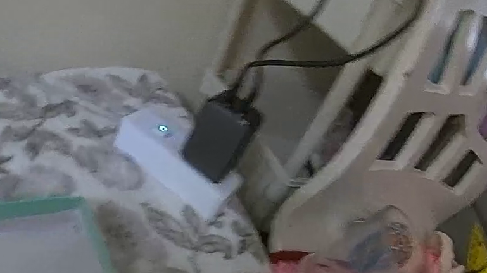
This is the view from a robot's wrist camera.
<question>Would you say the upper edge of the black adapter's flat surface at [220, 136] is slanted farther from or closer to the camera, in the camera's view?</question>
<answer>Closer to the camera</answer>
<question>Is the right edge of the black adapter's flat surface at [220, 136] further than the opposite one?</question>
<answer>No</answer>
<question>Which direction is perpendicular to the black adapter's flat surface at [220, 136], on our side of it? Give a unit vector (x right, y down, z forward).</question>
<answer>(-0.31, 0.37, -0.88)</answer>
